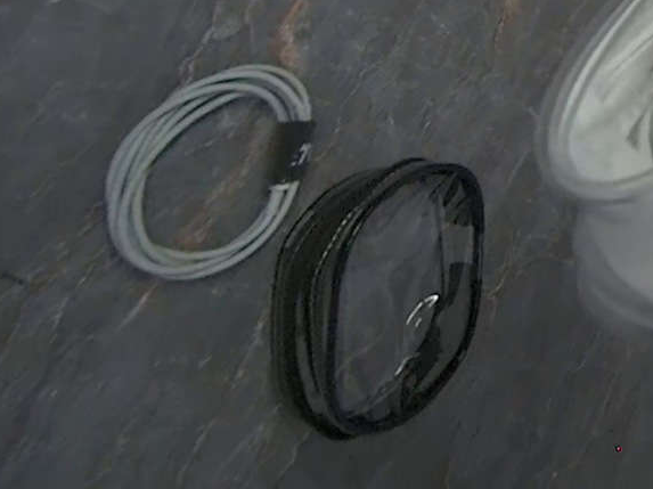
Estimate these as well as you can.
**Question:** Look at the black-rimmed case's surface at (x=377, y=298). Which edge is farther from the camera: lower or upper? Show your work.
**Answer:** Normal (right, down, forward): [0.53, 0.20, -0.82]
Result: Lower.

